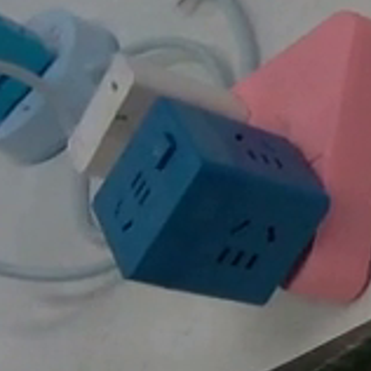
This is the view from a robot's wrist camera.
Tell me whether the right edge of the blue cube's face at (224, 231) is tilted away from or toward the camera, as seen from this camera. away from the camera
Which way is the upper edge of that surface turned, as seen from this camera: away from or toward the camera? toward the camera
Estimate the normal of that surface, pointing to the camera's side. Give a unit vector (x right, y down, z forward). [0.27, 0.48, -0.84]
